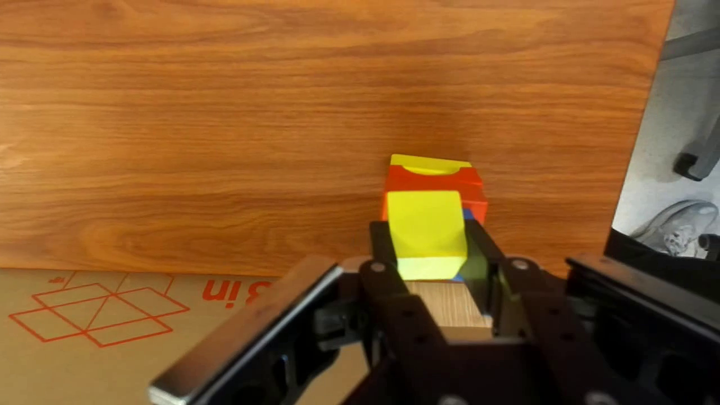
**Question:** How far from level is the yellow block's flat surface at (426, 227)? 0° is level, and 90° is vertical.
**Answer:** 63 degrees

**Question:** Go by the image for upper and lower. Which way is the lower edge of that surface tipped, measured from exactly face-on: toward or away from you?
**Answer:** toward me

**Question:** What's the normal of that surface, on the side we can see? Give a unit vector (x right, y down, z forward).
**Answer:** (-0.01, -0.61, -0.79)

